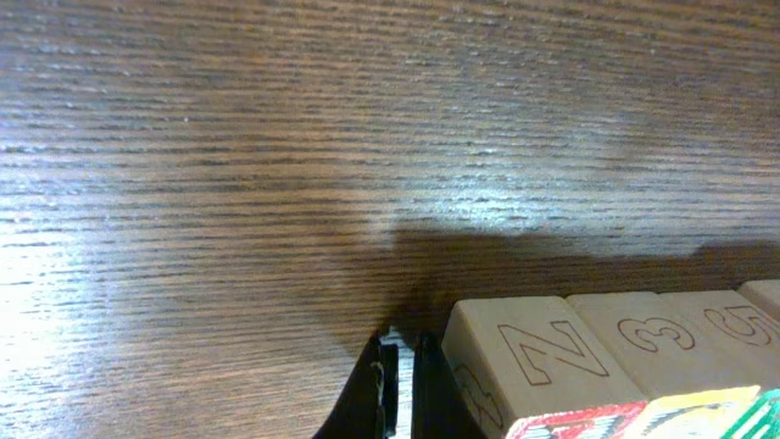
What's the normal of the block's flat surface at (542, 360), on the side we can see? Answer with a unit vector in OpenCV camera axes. x=0.12, y=-0.86, z=-0.50
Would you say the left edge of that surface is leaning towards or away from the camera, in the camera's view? towards
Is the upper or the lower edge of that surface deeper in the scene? upper
